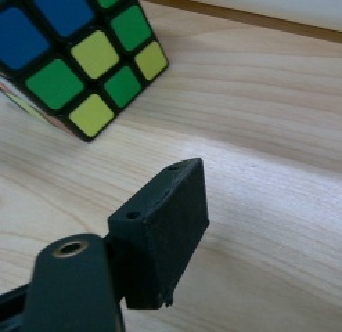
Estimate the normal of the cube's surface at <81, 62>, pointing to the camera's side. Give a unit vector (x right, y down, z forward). x=0.70, y=0.41, z=-0.59
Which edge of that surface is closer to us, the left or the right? Left
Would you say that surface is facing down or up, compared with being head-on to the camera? Down
